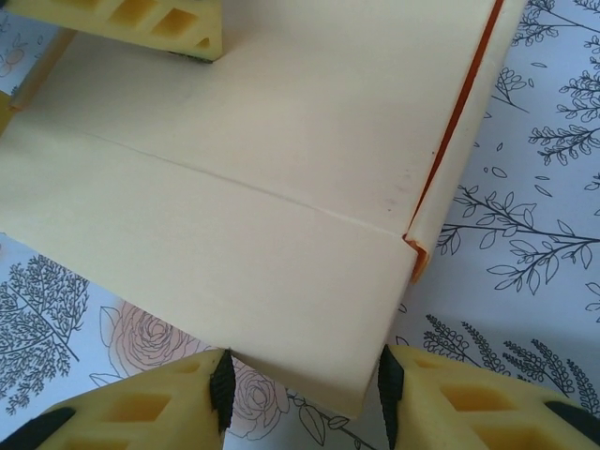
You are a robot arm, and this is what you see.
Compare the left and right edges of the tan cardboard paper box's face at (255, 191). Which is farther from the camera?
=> Left.
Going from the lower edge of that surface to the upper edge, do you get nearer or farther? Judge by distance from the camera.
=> Farther.
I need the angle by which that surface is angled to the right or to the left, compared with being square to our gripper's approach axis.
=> 15 degrees left.
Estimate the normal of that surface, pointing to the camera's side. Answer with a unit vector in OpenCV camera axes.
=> (-0.22, -0.25, -0.94)
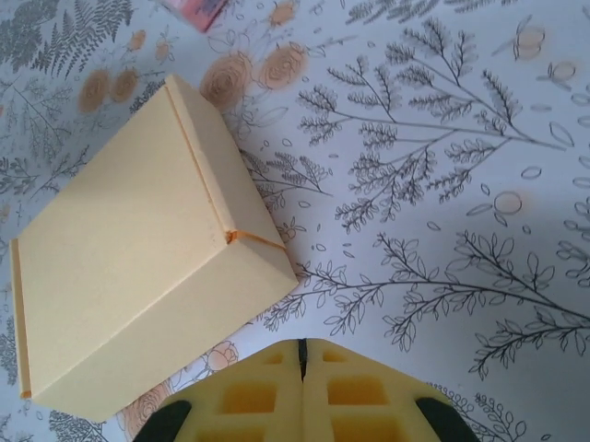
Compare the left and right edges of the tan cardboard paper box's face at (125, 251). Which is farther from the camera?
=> Left.
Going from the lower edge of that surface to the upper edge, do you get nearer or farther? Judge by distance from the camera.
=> Farther.
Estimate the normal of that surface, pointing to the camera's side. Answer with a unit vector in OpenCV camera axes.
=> (-0.48, -0.24, -0.84)
